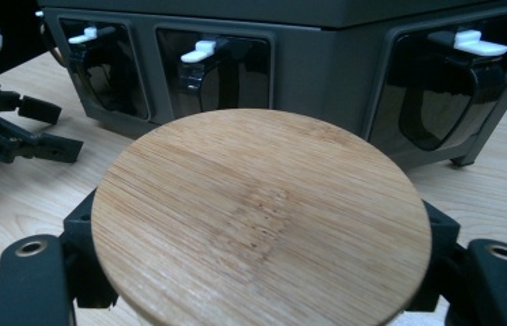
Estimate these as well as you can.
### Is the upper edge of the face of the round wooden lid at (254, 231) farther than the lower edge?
Yep.

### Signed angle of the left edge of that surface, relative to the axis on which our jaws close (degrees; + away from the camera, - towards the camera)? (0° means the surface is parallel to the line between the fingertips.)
2

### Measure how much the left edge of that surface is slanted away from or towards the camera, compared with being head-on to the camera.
5° towards.

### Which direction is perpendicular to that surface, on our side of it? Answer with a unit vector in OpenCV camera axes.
[0.06, -0.77, -0.63]

